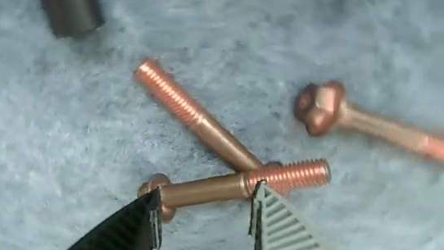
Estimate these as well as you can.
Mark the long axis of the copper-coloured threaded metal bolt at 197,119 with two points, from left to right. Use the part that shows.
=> 138,65 and 255,172
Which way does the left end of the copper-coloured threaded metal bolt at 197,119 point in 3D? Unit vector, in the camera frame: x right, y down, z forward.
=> x=-0.71, y=-0.67, z=-0.21
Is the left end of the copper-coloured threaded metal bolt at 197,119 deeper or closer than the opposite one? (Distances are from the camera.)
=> closer
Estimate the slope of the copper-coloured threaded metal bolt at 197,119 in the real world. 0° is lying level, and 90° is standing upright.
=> 3°
